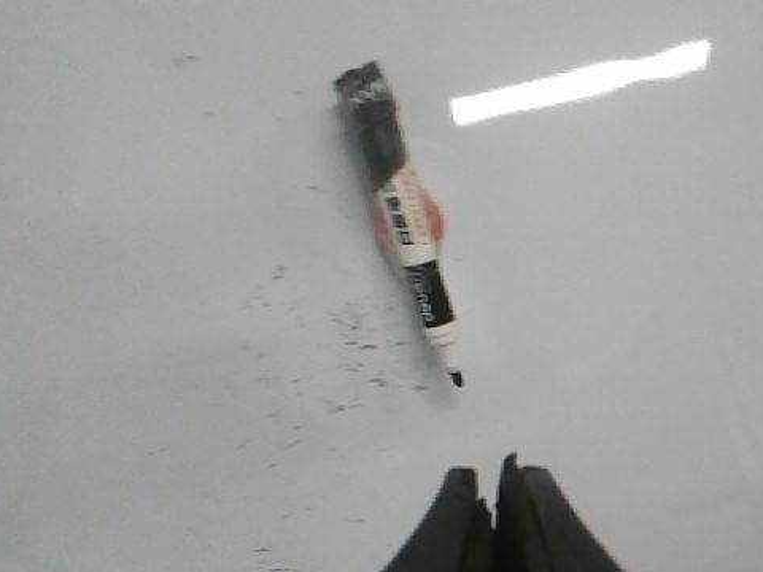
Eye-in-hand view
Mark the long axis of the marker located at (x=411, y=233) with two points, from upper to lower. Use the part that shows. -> (x=359, y=65) and (x=459, y=387)
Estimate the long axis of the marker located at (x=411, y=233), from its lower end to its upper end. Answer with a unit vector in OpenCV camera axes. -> (-0.30, -0.94, -0.16)
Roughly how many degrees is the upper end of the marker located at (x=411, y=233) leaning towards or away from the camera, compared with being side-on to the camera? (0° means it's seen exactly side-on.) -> 7° towards
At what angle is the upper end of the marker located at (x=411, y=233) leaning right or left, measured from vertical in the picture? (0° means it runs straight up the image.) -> 17° left
